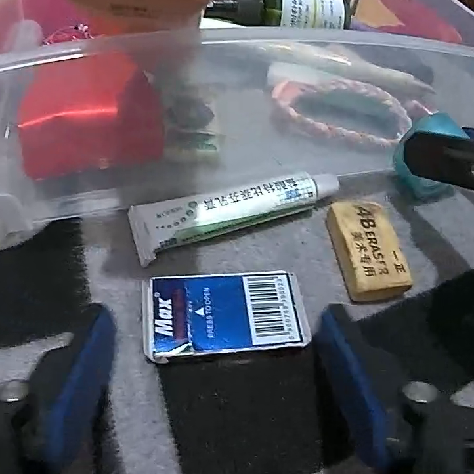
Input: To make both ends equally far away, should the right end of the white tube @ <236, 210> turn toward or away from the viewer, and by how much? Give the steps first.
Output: Ends: right <340, 183>; left <132, 236>
Axis, left to right (right, down, forward): x=0.93, y=-0.25, z=0.26
Result: turn it toward the viewer by 17 degrees
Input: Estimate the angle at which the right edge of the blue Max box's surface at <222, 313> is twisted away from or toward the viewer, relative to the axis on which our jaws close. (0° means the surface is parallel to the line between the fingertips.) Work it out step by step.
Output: Normal (right, down, forward): x=0.12, y=-0.59, z=-0.80
Line between the fingertips: x=1.00, y=0.00, z=0.06
Result: away by 4 degrees
